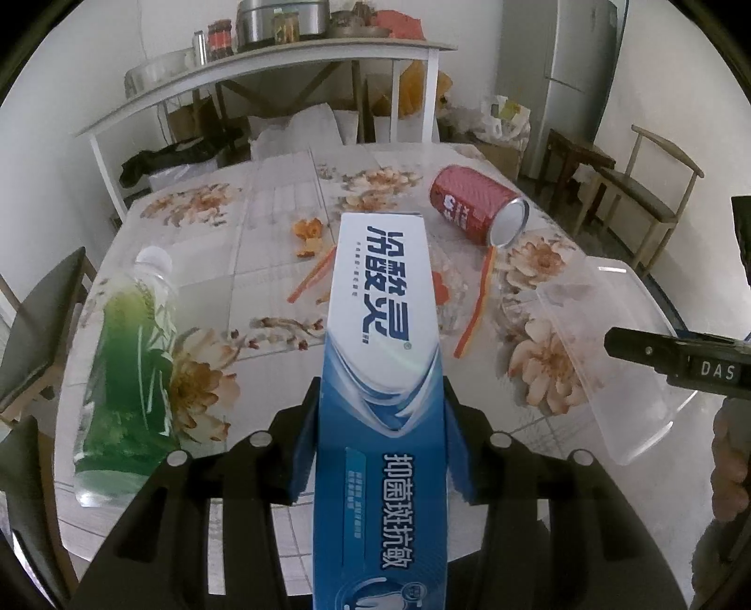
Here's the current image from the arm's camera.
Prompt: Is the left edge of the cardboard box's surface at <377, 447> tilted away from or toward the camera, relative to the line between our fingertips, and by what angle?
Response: 2 degrees toward

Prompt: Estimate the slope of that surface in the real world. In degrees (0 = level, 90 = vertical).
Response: 3 degrees

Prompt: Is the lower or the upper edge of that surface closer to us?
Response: lower

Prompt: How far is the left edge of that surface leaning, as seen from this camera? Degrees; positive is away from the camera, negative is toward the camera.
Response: -3

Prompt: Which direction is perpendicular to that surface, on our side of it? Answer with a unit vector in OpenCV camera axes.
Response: (0.05, -0.65, -0.76)

